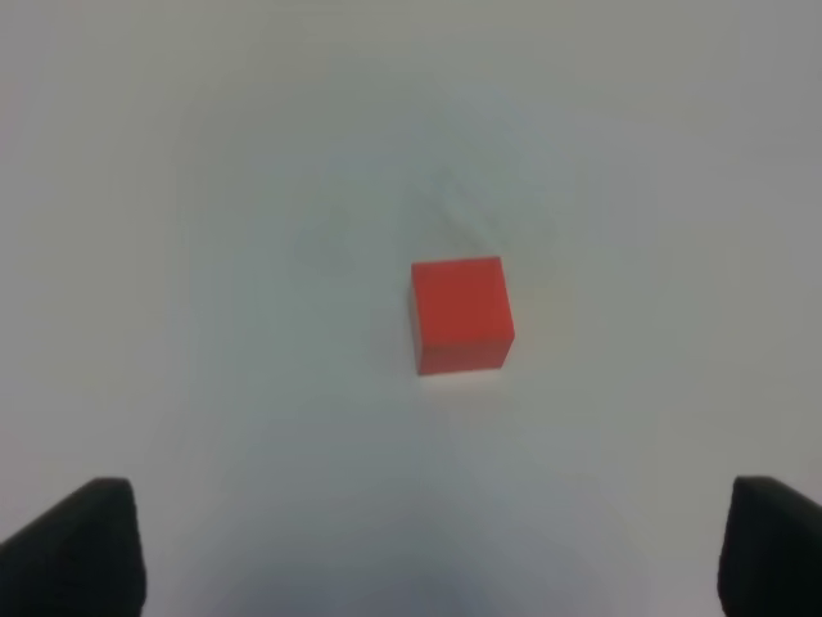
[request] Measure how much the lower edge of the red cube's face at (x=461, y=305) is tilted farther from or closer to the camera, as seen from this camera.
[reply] Closer to the camera by 25°
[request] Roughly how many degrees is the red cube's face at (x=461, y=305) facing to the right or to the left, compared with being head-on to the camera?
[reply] To the right by 4°
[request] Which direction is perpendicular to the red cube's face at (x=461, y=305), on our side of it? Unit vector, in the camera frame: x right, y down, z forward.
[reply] x=0.01, y=-0.42, z=-0.91
